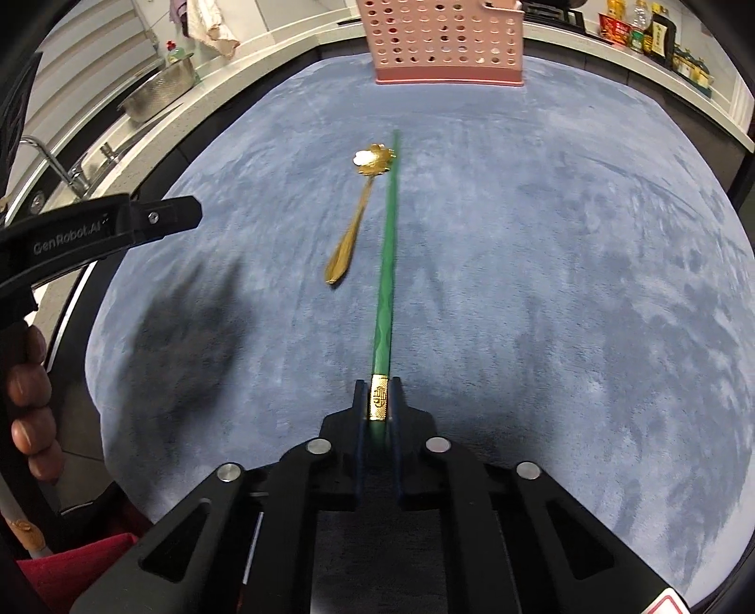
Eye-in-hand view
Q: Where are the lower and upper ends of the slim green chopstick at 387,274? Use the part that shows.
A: 377,420 and 396,130
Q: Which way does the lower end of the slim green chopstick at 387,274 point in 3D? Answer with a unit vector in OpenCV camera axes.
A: (-0.07, 0.88, -0.46)
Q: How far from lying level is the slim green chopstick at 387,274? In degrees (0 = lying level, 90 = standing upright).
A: 1°
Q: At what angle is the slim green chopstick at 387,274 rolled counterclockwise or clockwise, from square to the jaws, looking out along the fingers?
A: 5° CW
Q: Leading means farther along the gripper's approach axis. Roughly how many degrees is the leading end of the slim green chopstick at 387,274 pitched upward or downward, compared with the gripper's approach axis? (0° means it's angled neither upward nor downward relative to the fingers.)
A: 50° up
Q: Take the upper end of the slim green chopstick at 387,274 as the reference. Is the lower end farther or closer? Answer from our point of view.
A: closer
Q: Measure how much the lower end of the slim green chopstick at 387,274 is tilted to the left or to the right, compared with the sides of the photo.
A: 4° left
